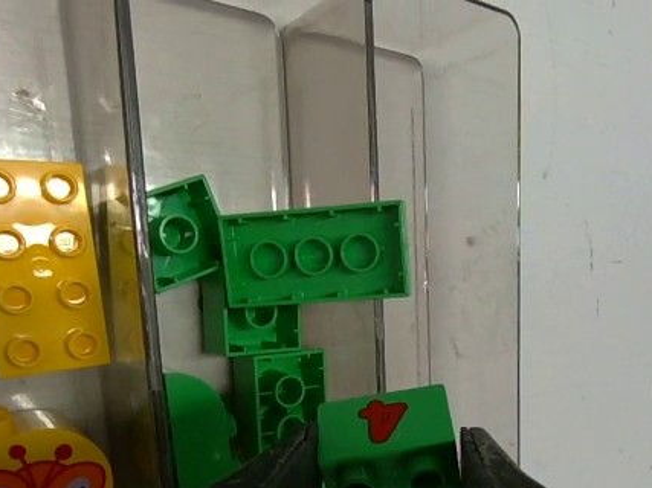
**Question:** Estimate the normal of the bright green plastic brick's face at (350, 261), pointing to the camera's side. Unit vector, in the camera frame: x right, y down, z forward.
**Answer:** [-0.32, 0.07, -0.95]

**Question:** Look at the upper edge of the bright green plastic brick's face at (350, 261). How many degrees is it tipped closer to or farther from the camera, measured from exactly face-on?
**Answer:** 6 degrees closer to the camera

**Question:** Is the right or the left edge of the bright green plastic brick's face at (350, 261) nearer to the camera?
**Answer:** the right edge

